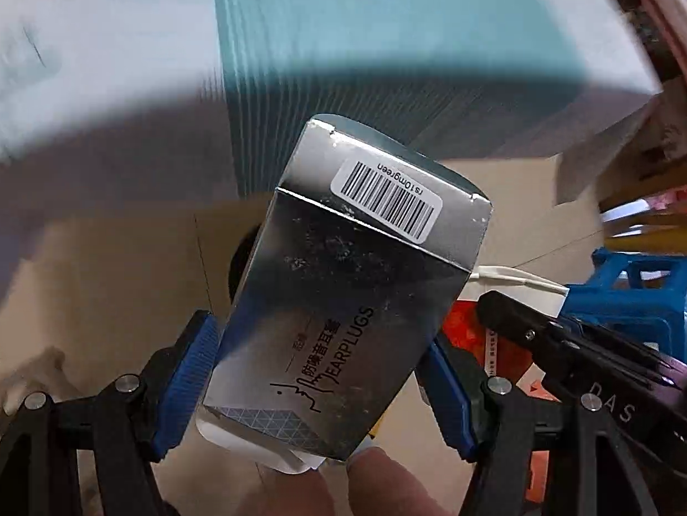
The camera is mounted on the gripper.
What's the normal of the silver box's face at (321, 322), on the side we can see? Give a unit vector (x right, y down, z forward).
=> [-0.03, 0.33, -0.94]
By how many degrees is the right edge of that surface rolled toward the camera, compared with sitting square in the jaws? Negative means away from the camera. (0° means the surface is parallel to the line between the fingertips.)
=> 8
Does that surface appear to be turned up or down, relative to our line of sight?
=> Down.
